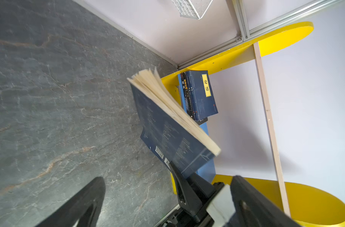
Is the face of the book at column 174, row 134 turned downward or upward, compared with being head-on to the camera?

down

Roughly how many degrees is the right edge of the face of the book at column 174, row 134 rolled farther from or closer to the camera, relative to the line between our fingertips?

45° closer

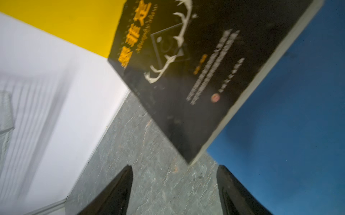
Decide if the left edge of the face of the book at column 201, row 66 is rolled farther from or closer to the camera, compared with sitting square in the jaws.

farther

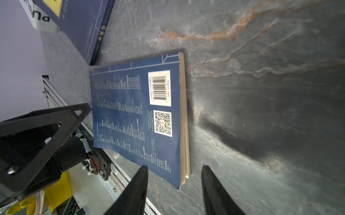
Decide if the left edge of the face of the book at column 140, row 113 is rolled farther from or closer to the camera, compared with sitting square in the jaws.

farther

